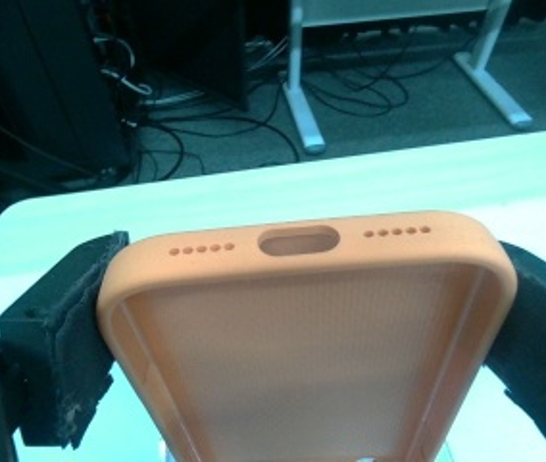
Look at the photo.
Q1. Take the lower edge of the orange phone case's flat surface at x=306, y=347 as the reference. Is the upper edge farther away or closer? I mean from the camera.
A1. closer

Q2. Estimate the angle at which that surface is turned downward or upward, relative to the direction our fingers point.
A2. down by 22°

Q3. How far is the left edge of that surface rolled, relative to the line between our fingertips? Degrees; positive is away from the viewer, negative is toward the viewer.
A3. -1

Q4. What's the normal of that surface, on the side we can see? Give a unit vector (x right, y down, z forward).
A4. (0.04, 0.64, -0.77)

